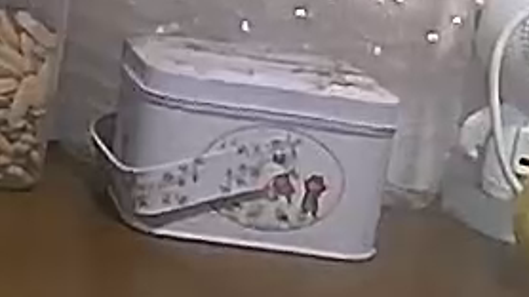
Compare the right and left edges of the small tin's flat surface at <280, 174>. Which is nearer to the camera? Left.
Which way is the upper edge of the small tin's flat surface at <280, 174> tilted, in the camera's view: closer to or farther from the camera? Closer.
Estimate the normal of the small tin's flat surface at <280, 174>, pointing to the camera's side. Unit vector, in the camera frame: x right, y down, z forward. [0.30, 0.21, -0.93]
